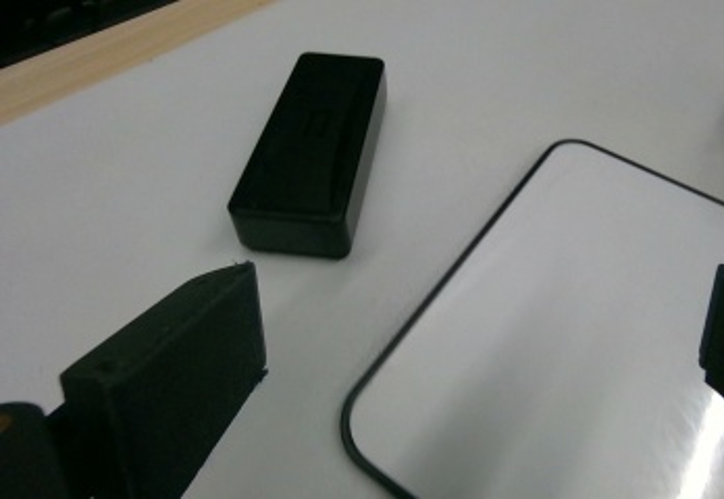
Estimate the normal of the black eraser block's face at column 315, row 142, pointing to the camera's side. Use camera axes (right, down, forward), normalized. x=-0.07, y=-0.57, z=-0.82
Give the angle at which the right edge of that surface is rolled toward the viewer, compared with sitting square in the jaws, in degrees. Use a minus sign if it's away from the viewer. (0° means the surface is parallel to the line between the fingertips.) -4
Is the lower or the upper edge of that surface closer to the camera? the lower edge
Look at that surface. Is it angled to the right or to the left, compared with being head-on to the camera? to the left
